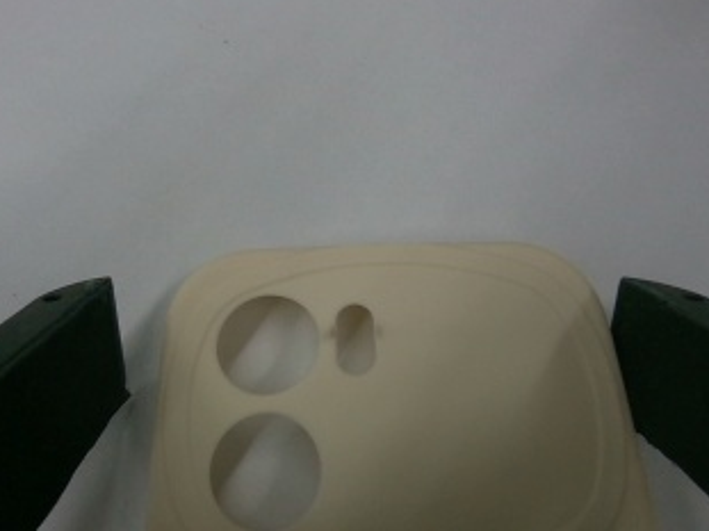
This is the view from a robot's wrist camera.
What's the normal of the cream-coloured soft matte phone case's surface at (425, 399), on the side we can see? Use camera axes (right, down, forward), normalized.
x=0.06, y=-0.37, z=-0.93
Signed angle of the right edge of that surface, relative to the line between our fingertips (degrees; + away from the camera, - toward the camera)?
0
